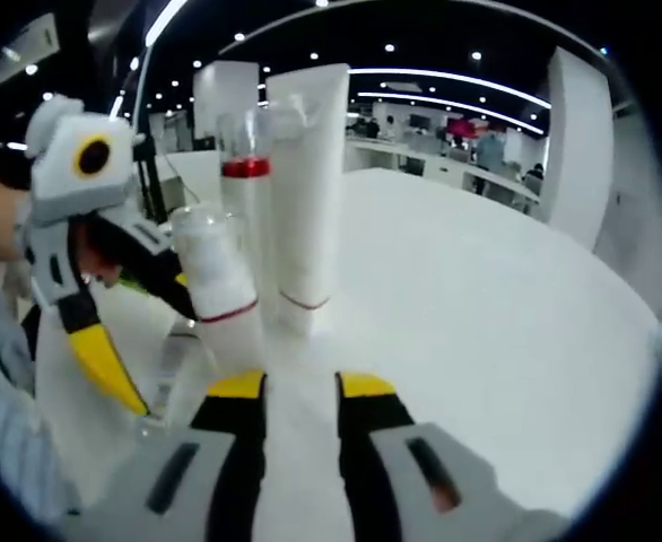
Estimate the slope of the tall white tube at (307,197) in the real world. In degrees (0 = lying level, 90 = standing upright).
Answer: 87°
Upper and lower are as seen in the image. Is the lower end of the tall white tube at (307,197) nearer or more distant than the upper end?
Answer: more distant
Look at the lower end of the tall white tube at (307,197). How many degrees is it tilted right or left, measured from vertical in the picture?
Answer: 0°
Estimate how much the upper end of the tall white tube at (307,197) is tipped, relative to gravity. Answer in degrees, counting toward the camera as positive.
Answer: -3
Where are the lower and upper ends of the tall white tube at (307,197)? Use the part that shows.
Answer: (306,334) and (306,62)
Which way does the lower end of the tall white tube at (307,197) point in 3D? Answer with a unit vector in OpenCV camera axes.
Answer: (-0.06, 0.84, 0.53)
